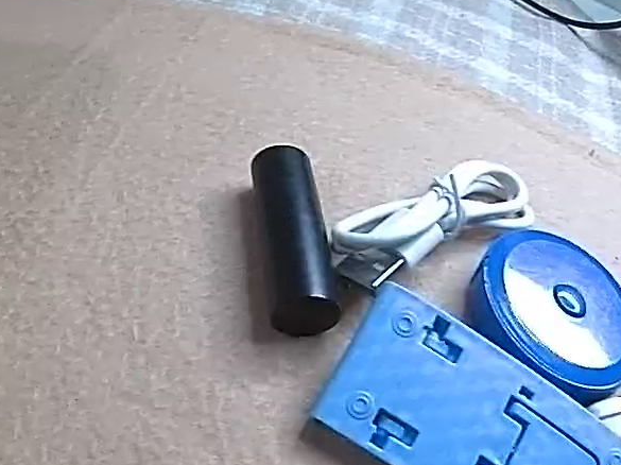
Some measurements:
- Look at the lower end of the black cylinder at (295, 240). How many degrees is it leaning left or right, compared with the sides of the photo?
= 8 deg right
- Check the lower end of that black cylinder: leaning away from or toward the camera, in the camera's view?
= Toward
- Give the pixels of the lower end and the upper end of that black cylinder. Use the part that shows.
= (308, 336) and (279, 145)
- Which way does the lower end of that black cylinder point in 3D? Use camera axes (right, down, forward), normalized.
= [0.11, 0.79, -0.60]
